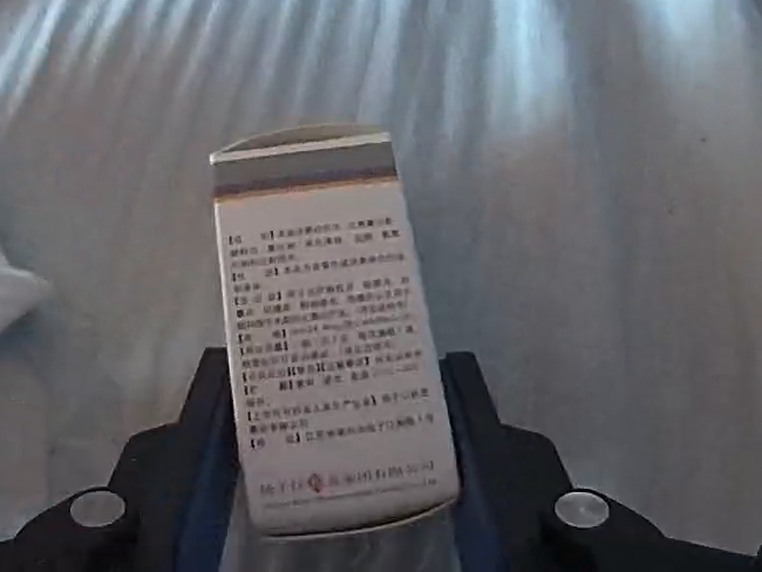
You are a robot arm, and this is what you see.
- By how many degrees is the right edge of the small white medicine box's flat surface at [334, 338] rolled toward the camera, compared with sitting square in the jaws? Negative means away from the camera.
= 5
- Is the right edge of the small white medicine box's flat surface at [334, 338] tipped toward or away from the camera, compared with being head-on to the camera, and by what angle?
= Toward by 5 degrees.
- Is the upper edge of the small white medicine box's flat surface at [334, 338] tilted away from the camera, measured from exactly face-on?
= Yes.
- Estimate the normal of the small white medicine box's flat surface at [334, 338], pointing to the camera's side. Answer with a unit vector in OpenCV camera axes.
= [-0.02, -0.26, -0.97]
